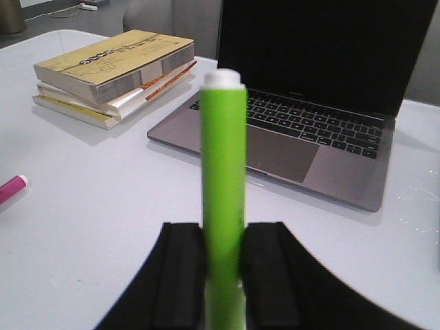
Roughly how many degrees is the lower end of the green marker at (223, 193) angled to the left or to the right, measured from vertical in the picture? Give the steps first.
Ends: lower (224, 329); upper (222, 69)
Result: 1 degree right
